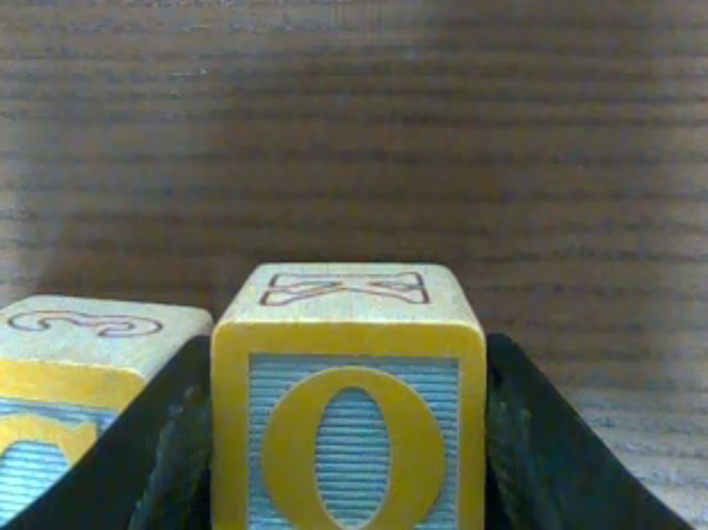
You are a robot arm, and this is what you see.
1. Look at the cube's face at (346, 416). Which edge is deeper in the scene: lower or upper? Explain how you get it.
Normal (right, down, forward): (-0.02, 0.16, -0.99)
Result: Lower
